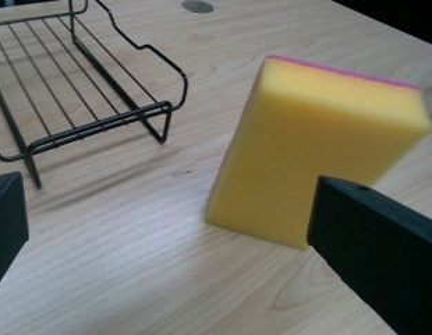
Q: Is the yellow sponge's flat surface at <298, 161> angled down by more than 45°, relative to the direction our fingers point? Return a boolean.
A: false
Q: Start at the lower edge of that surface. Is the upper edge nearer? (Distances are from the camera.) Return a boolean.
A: true
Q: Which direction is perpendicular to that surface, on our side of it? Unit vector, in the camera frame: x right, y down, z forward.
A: x=-0.10, y=0.69, z=-0.71
